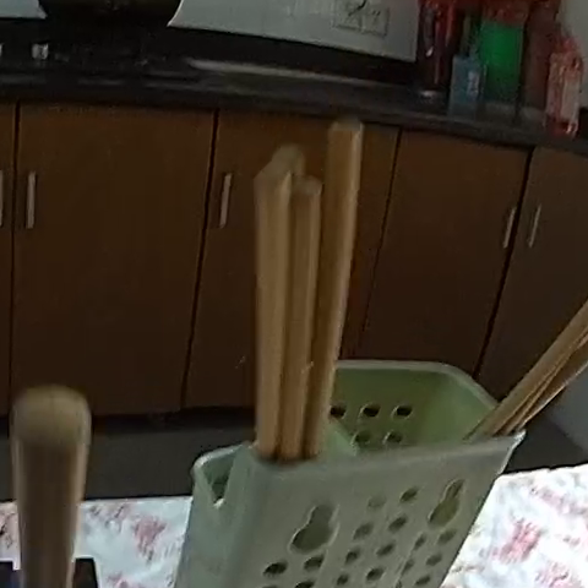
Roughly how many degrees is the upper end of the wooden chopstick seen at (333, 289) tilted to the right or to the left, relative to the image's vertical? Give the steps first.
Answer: Ends: upper (347, 119); lower (309, 459)
Result: to the right by 6 degrees
